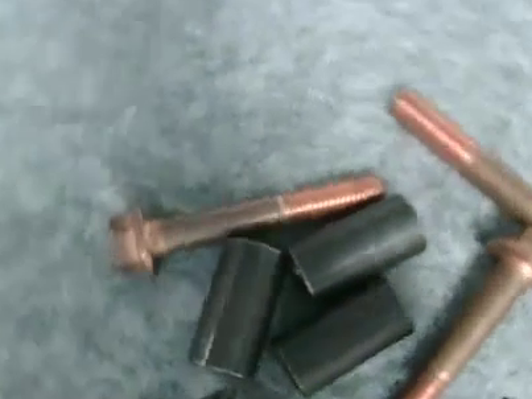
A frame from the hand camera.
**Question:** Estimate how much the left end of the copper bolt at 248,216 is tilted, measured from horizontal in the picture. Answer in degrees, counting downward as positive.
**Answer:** 13

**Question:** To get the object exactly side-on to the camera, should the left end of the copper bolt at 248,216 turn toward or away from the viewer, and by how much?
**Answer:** Turn it 7 degrees away from the viewer

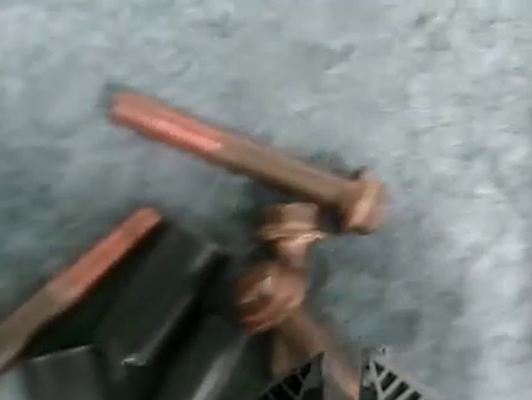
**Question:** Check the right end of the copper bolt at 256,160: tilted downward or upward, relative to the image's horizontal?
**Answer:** Down

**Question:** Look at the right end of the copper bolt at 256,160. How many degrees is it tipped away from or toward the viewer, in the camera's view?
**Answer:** 0 degrees

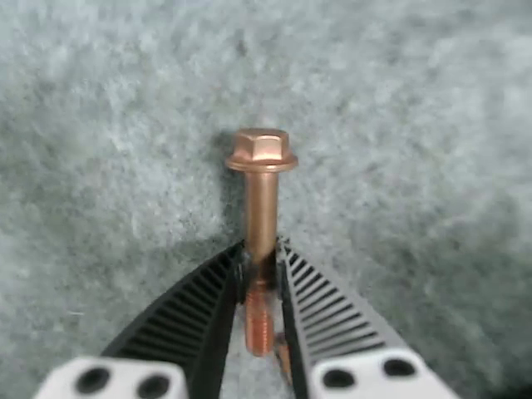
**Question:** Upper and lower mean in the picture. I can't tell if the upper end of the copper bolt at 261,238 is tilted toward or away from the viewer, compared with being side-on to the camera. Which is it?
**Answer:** Toward

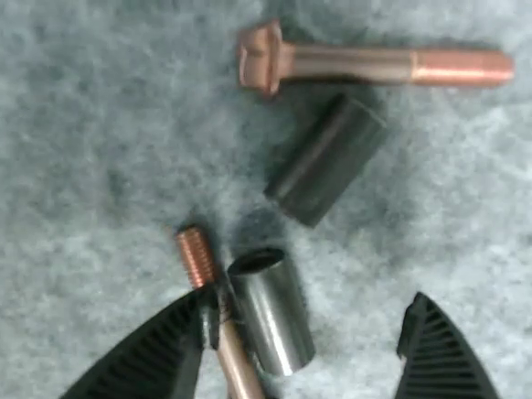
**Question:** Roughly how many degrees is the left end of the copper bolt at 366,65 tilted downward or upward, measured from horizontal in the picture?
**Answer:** 3 degrees up

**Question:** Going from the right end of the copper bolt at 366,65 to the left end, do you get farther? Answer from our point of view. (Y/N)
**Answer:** N

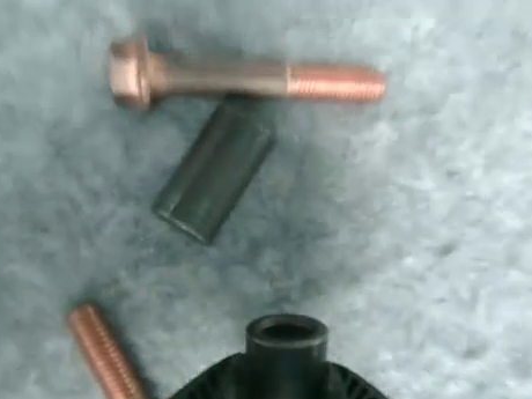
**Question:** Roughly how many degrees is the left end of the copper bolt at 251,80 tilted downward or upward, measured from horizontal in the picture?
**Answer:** 3 degrees up

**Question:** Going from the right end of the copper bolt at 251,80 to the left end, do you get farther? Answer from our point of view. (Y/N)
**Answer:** N

